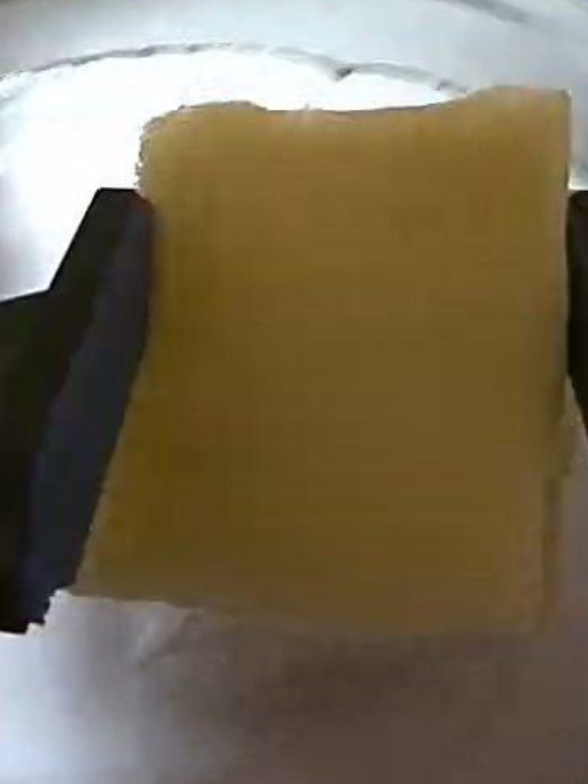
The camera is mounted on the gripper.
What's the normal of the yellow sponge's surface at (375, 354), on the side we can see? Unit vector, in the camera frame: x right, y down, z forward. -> (-0.29, -0.10, -0.95)
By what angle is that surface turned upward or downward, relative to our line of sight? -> upward by 8 deg
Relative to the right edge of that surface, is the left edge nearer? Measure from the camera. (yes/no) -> no
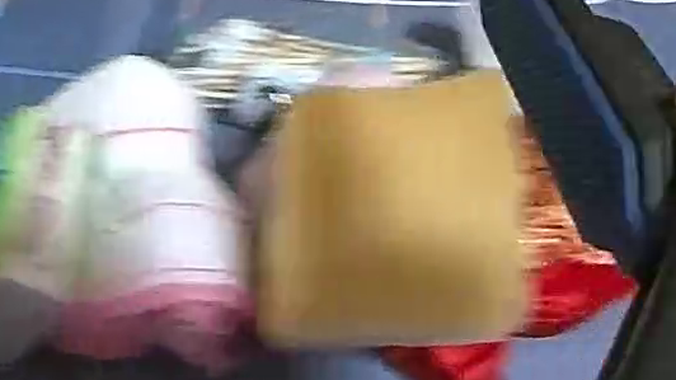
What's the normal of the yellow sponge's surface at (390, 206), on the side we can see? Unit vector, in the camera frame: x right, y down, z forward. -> (-0.11, -0.29, -0.95)
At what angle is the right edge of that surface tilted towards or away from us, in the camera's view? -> towards us by 3 deg
